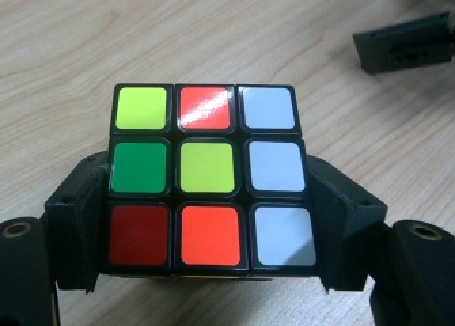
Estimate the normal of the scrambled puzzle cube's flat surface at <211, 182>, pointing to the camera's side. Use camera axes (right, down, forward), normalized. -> x=0.15, y=-0.37, z=-0.92
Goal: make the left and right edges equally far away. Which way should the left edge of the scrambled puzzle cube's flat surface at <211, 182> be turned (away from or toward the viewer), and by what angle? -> turn it 6 deg away from the viewer
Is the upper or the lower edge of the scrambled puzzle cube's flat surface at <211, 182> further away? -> the upper edge
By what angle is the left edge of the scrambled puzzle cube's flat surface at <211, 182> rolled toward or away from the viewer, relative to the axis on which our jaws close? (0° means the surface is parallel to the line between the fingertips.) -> 1 deg away from the viewer
